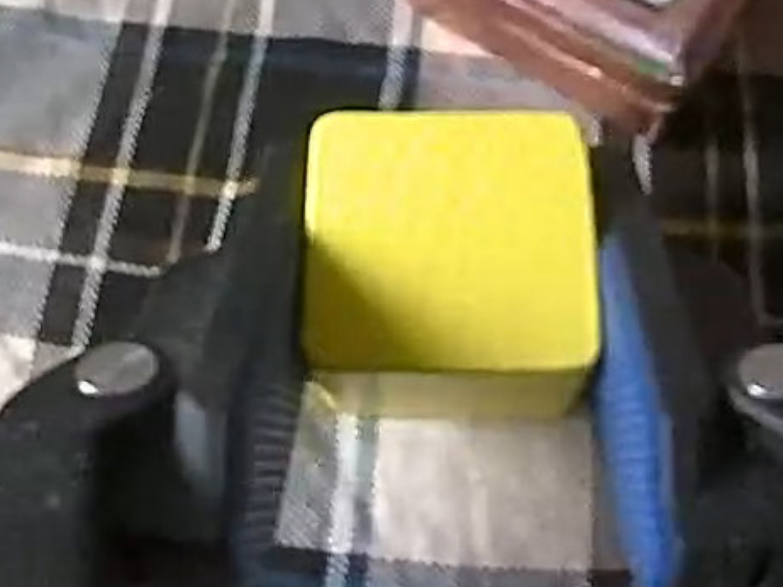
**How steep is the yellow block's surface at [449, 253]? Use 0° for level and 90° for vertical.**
8 degrees

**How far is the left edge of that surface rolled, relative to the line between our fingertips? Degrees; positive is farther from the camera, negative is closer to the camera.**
2

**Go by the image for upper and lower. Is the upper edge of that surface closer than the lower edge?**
no

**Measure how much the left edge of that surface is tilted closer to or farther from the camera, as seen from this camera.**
farther from the camera by 1 degree

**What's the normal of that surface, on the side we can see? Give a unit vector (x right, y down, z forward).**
x=-0.06, y=-0.19, z=-0.98

